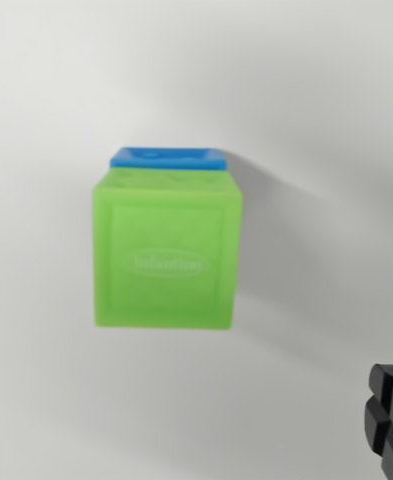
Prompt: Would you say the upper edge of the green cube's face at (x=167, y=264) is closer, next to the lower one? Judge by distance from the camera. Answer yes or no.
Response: yes

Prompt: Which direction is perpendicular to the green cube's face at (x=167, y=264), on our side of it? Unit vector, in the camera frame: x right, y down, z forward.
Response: (0.04, 0.25, -0.97)

